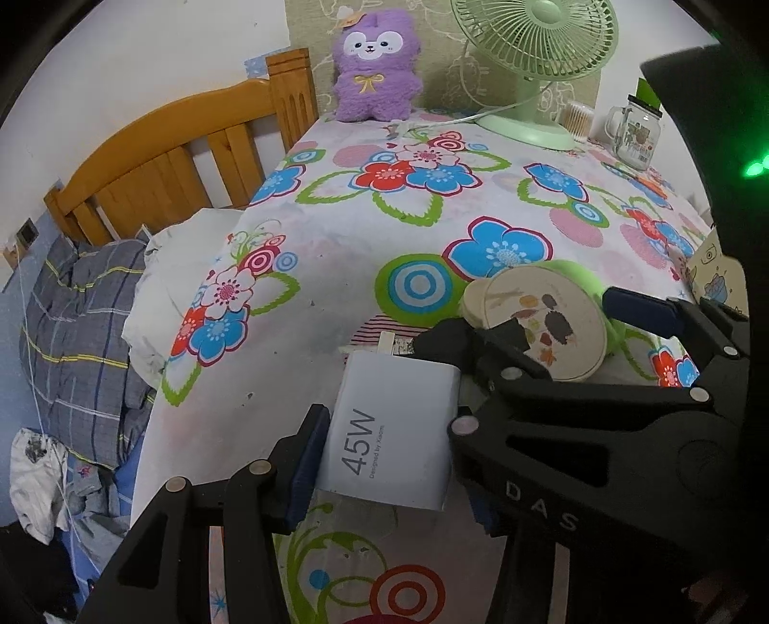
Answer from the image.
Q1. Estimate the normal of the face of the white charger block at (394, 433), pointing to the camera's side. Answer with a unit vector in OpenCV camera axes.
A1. x=-0.05, y=-0.64, z=-0.77

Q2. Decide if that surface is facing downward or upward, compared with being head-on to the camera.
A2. upward

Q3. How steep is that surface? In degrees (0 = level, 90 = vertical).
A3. 2 deg

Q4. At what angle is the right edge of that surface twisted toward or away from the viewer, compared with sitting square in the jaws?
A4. 3 deg toward the viewer

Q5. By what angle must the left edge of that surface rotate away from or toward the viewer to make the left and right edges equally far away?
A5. turn it 1 deg toward the viewer

